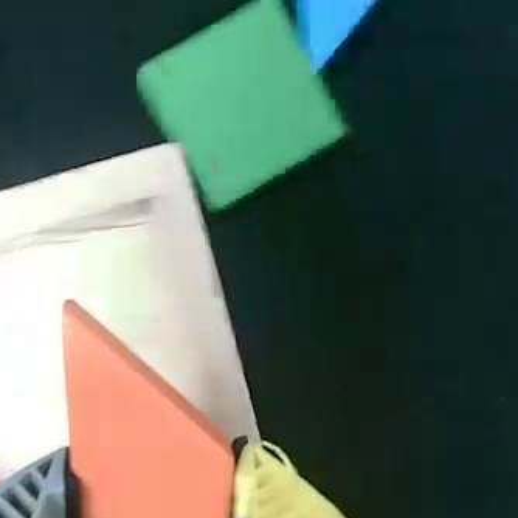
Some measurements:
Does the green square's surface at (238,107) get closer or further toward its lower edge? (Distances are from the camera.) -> closer
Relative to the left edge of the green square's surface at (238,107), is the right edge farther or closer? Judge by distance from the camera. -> farther
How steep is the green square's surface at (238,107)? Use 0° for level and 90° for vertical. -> 1 deg
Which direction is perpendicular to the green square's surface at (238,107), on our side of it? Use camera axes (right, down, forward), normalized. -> x=0.31, y=-0.07, z=-0.95
